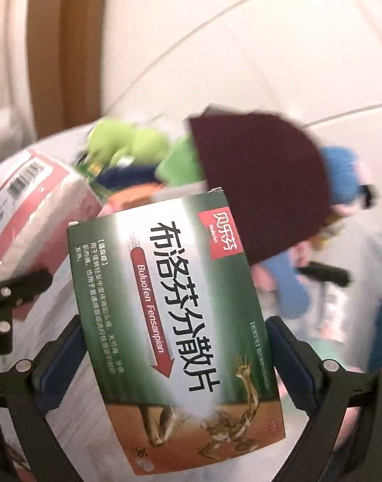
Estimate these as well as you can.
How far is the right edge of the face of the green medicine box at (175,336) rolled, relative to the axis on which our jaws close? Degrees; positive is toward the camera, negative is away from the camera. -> 0
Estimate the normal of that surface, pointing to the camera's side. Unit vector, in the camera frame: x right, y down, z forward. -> (0.06, -0.31, -0.95)
